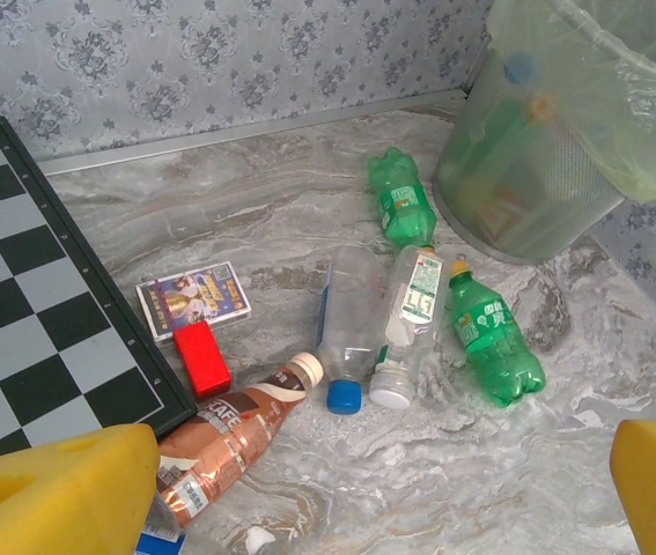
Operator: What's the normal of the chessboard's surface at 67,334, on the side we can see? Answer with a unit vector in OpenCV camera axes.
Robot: x=0.20, y=-0.53, z=-0.83
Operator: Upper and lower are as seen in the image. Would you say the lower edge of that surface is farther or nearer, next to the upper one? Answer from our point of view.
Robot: Nearer
